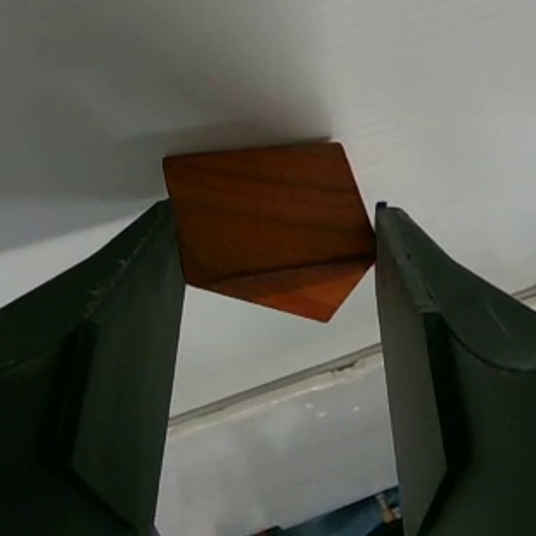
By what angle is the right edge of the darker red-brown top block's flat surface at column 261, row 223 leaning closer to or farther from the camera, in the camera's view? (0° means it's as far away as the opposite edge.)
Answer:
9 deg farther
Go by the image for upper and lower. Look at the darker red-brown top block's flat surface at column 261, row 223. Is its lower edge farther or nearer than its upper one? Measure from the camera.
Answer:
Nearer
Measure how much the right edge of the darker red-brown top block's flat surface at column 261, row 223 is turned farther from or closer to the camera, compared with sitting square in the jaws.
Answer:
12 deg farther
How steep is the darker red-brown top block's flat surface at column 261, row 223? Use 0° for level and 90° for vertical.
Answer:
81 deg
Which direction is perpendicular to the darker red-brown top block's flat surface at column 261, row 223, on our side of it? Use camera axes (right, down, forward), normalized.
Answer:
[0.16, -0.31, -0.94]
